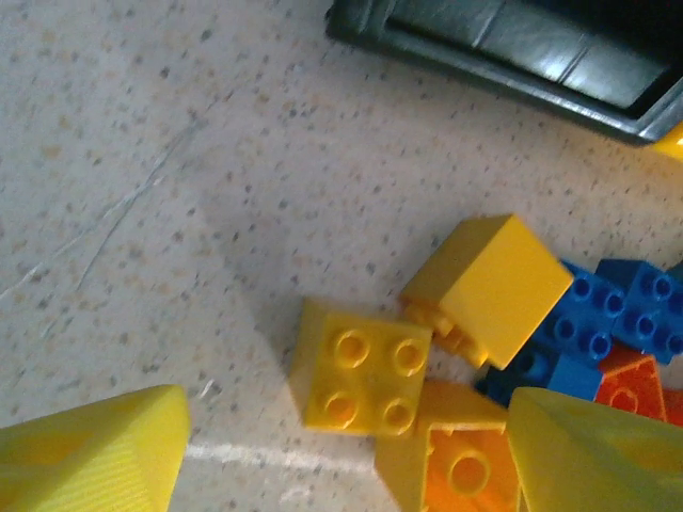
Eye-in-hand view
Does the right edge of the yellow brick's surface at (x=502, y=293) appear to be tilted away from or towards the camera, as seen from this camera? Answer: Away.
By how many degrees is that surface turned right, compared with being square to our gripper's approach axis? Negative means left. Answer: 14
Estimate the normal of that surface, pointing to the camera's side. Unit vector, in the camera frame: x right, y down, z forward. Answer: (0.21, 0.01, -0.98)
